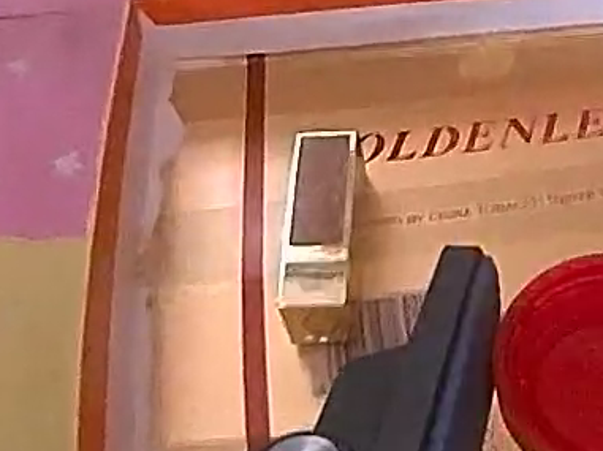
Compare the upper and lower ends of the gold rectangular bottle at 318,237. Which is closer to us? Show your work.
Ends: upper 327,129; lower 311,344
Axis, lower to upper (right, down, forward): x=0.08, y=-0.80, z=0.59
Result: Lower.
